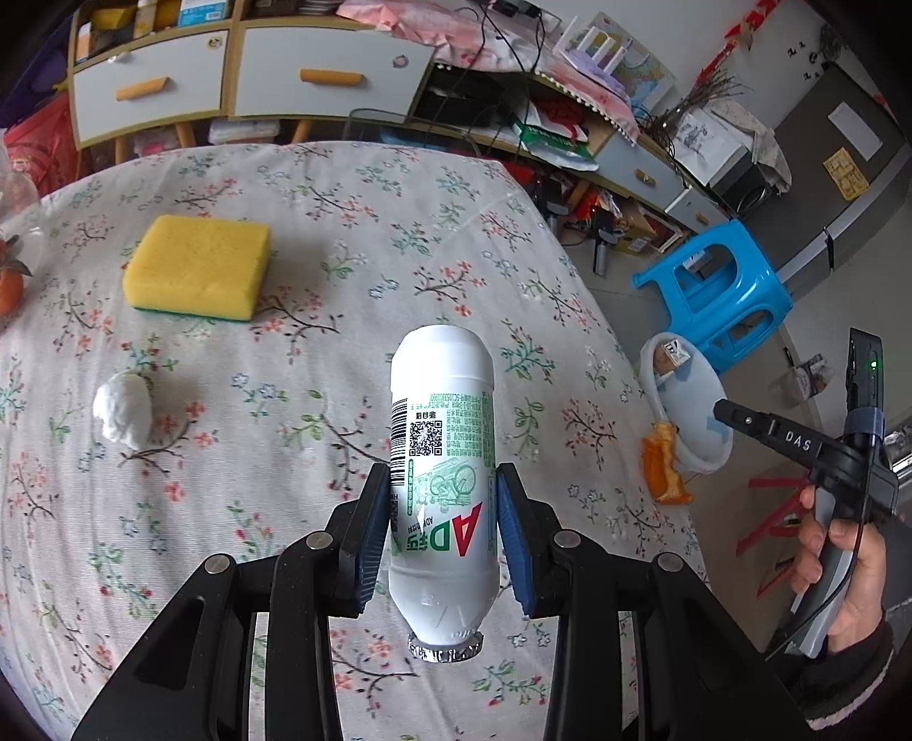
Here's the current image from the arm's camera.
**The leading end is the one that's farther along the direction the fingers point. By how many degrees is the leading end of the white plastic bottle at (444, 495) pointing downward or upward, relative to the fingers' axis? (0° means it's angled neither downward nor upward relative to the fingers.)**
53 degrees up

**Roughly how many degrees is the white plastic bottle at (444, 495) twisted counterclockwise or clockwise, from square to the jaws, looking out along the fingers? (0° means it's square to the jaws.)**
1 degree CCW

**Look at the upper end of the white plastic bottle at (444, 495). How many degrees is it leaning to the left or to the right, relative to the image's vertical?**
0 degrees

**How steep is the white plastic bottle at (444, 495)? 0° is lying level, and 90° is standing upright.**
4 degrees

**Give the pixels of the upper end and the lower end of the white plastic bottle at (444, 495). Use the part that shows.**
(443, 324) and (445, 663)

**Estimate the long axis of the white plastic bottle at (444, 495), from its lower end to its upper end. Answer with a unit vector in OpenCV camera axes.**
x=-0.02, y=-0.92, z=0.40

